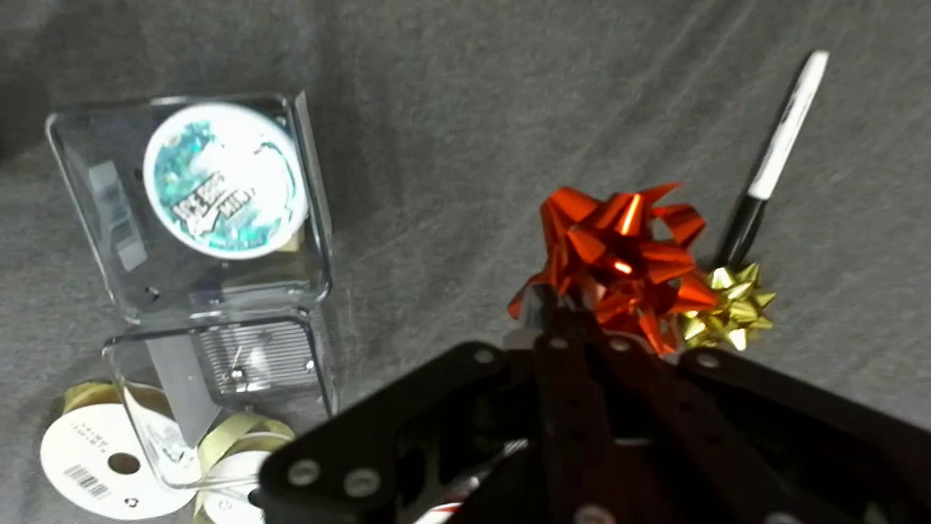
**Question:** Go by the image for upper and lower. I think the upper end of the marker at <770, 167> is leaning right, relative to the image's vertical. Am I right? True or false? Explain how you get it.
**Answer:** Ends: upper <822, 50>; lower <724, 270>
Result: true

